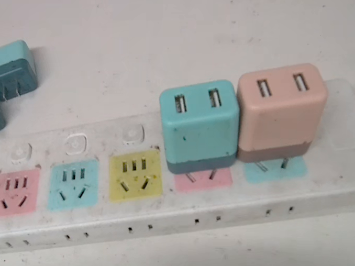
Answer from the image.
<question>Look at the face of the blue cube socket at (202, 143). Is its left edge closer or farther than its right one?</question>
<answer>closer</answer>
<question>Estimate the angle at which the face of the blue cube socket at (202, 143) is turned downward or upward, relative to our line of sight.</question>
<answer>51 degrees down</answer>
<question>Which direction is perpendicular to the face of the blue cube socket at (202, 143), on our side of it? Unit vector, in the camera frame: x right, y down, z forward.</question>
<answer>x=0.11, y=0.75, z=-0.65</answer>
